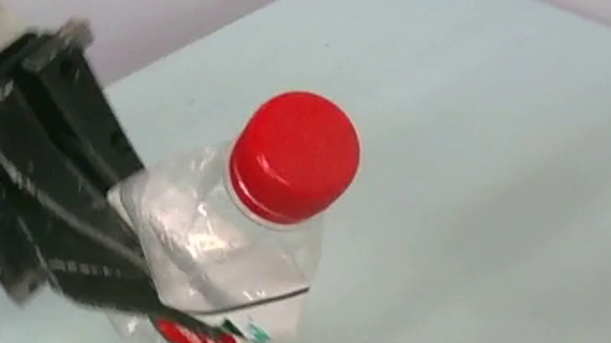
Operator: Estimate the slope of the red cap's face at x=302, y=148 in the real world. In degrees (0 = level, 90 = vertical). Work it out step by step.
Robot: Normal (right, down, forward): (0.28, -0.35, -0.89)
Up: (-0.08, -0.77, -0.63)
Result: 35°
